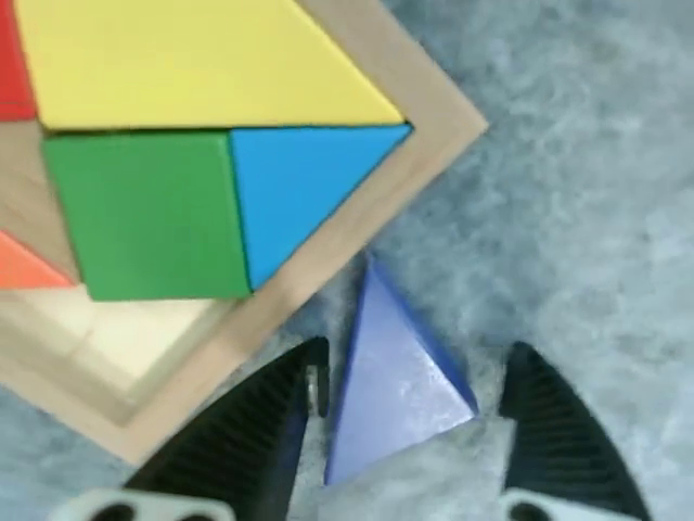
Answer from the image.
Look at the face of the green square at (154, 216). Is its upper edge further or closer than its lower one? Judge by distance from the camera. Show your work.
Normal (right, down, forward): (-0.02, 0.39, -0.92)
Result: Closer
